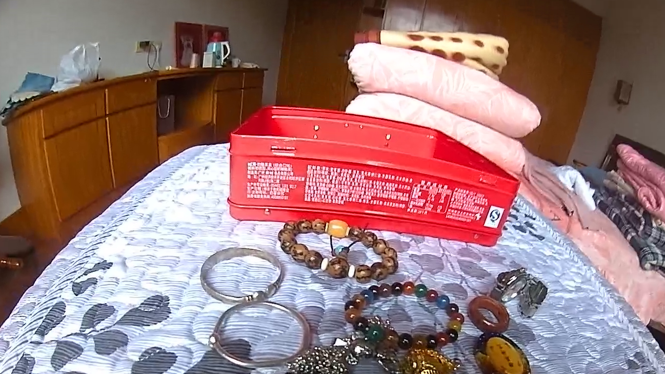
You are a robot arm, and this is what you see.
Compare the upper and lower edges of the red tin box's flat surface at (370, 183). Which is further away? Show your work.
Normal (right, down, forward): x=0.07, y=0.33, z=-0.94
Result: lower

